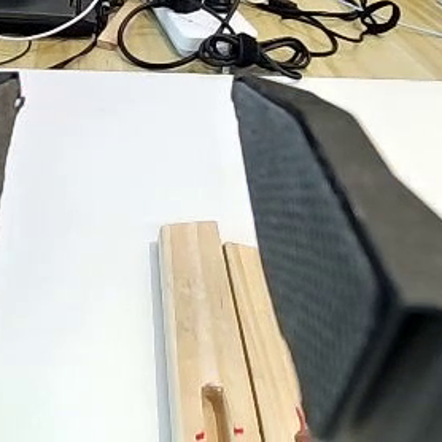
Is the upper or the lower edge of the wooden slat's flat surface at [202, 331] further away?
Upper
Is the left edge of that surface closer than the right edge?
Yes
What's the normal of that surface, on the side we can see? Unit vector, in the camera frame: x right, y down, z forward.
(0.16, -0.65, -0.74)
